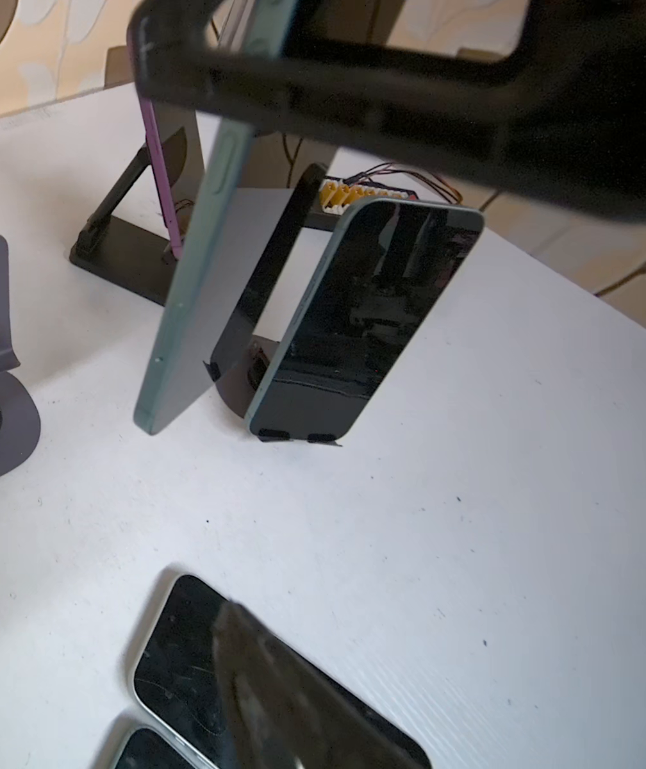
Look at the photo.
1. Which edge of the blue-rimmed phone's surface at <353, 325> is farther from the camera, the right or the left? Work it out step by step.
Normal (right, down, forward): (0.43, 0.60, -0.67)
Result: The right edge.
